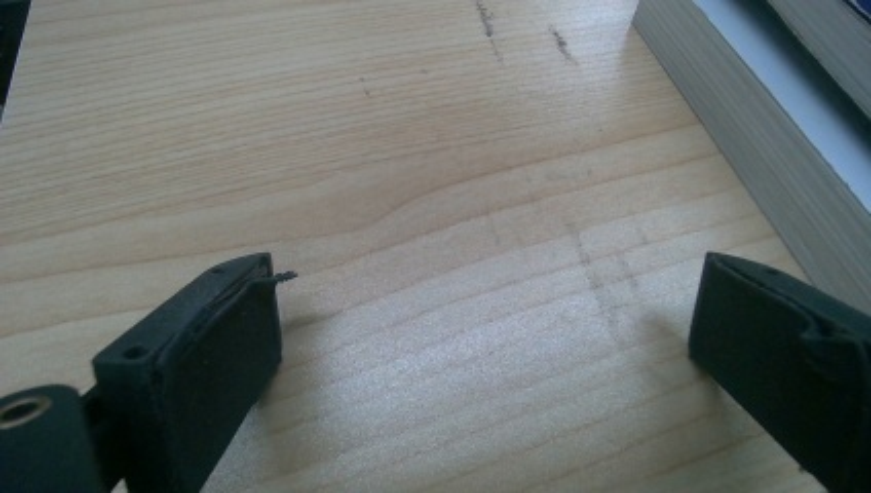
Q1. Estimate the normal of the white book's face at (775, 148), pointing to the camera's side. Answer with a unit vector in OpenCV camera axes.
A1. [-0.97, 0.20, -0.16]

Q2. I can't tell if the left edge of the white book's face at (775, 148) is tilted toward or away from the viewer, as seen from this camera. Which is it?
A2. Away from the viewer.

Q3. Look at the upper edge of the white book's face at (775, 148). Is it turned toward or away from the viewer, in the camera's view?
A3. Toward the viewer.

